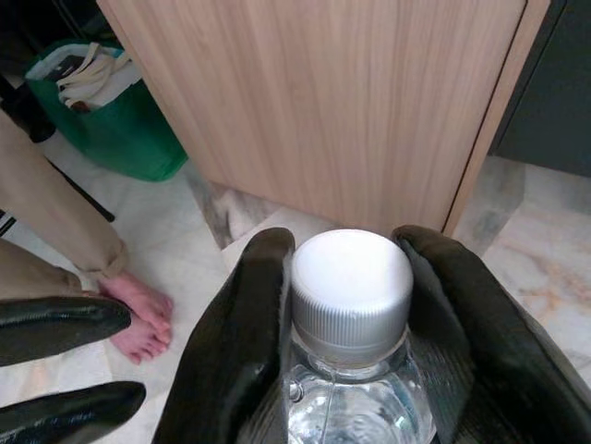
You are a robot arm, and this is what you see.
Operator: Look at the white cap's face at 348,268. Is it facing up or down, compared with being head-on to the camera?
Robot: Up.
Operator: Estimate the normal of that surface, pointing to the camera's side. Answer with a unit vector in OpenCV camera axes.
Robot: x=-0.04, y=-0.79, z=-0.62
